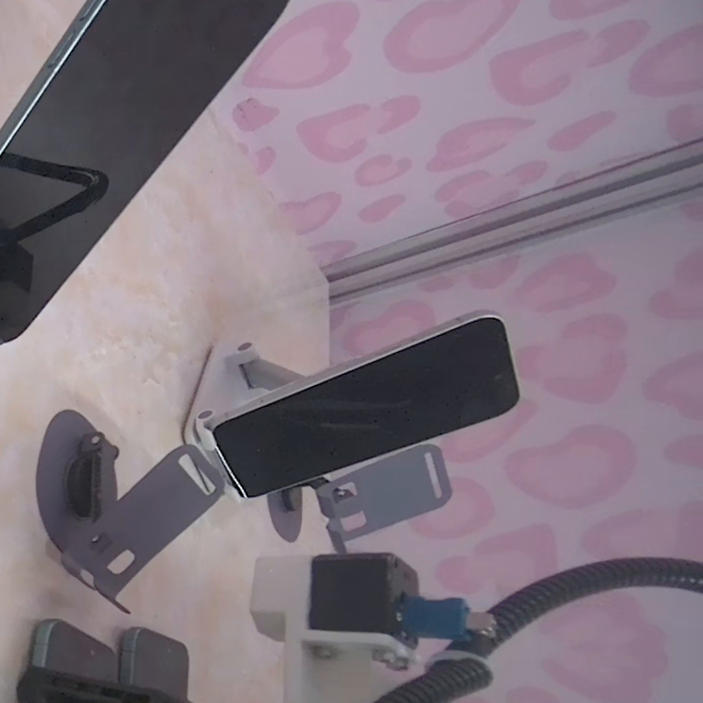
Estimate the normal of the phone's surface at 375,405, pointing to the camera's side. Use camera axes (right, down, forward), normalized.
[0.27, 0.47, -0.84]
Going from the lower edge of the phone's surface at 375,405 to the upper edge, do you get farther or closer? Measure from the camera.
closer
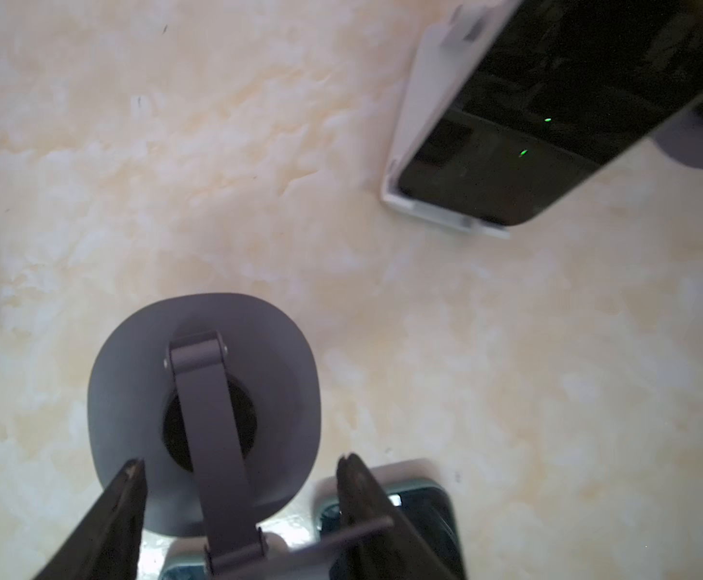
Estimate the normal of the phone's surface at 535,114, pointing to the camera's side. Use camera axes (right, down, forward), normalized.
[-0.11, 0.86, -0.50]
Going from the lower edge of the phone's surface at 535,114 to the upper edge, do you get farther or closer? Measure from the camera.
closer
